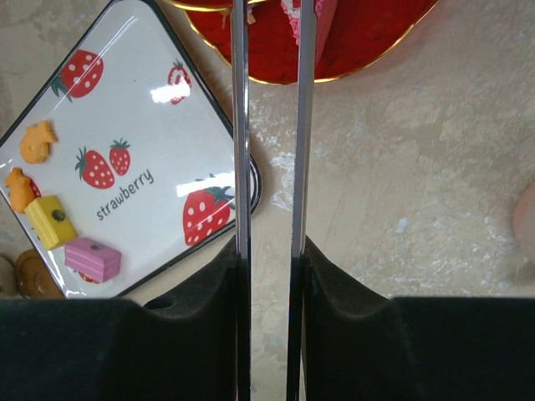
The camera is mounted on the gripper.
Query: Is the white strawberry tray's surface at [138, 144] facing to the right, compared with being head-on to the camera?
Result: no
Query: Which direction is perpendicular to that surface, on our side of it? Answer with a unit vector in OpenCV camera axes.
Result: [-0.36, 0.20, -0.91]
